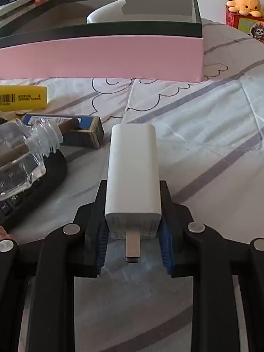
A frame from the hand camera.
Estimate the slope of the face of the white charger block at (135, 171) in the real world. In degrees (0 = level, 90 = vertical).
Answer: 3°
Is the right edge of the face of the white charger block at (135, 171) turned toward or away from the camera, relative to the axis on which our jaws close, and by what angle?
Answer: toward by 3°
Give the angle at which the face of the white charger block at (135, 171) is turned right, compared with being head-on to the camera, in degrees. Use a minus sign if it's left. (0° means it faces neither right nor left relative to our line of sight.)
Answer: -2
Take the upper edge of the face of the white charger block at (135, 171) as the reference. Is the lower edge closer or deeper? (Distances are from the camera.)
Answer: closer
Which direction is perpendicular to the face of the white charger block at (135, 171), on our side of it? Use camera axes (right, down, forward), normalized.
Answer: (-0.04, -0.53, -0.85)
